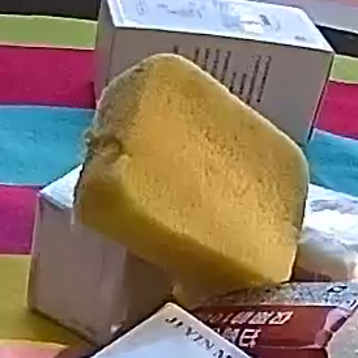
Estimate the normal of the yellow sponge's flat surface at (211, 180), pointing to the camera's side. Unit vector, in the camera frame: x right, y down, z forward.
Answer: x=0.66, y=-0.20, z=-0.73
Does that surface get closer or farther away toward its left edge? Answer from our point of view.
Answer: closer
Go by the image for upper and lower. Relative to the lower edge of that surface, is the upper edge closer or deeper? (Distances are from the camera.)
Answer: deeper
